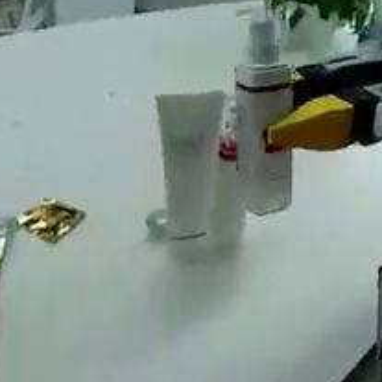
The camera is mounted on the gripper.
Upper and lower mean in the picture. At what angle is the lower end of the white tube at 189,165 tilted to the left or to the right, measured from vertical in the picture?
0°

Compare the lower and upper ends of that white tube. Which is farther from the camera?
Lower

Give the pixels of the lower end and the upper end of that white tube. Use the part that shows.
189,239 and 189,90

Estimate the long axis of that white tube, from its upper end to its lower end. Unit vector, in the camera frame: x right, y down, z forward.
x=0.00, y=0.80, z=0.60

